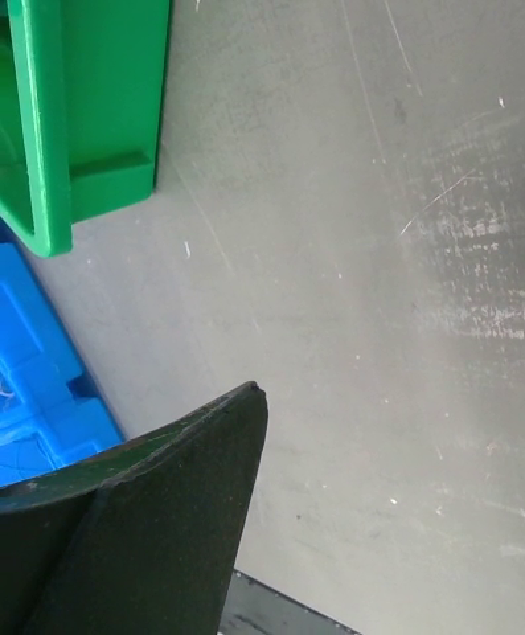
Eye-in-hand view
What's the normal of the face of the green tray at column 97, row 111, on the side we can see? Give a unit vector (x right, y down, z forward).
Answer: [0.77, 0.58, -0.28]
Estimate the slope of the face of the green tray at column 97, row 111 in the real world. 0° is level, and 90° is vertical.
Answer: 78 degrees
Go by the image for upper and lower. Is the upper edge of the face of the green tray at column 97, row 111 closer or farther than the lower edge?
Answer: closer
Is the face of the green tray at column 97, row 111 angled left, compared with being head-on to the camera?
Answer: nope
